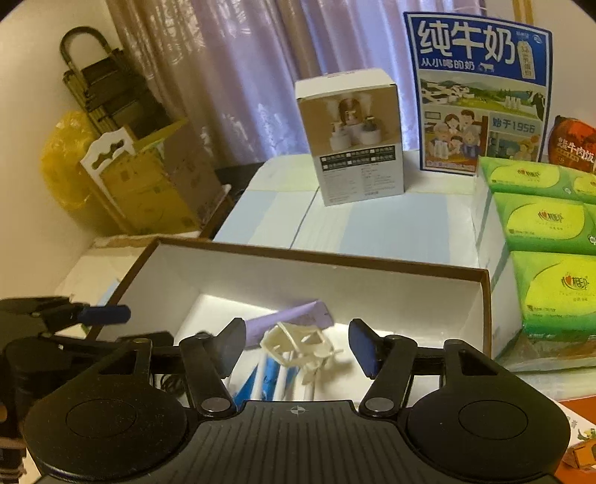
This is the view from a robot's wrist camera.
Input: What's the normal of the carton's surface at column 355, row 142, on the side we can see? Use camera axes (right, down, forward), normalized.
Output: (-0.02, 0.71, -0.70)
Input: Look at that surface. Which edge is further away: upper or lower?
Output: Lower.
